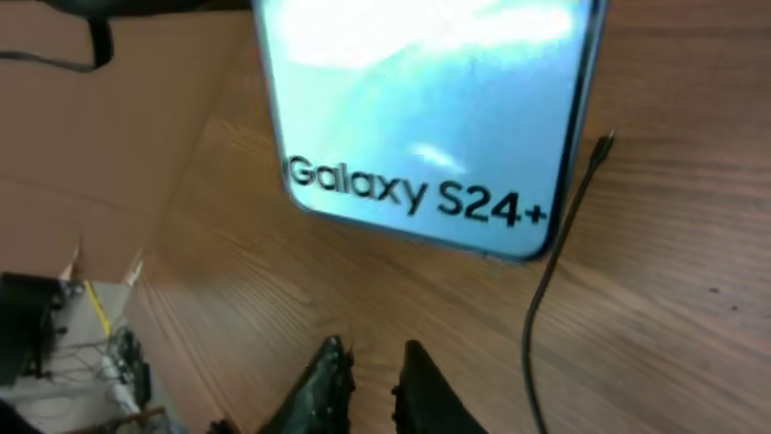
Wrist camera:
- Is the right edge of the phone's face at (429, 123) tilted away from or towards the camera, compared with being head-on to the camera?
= Towards the camera.
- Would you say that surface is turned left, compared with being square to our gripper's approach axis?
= Yes.
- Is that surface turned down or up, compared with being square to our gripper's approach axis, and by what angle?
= Down by 3°.
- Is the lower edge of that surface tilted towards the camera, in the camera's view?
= No.
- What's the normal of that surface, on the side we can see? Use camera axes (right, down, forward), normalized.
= (-0.43, 0.42, -0.80)
